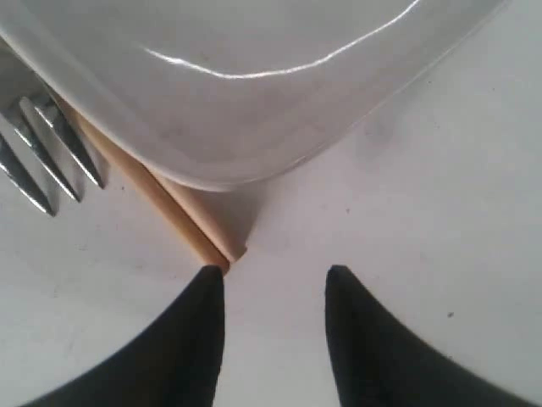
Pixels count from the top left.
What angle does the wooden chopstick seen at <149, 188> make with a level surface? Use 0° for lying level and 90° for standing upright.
0°
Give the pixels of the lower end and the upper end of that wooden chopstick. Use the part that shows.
<228, 269> and <59, 98>
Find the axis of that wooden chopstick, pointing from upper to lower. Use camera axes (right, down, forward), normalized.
x=0.66, y=0.72, z=0.20
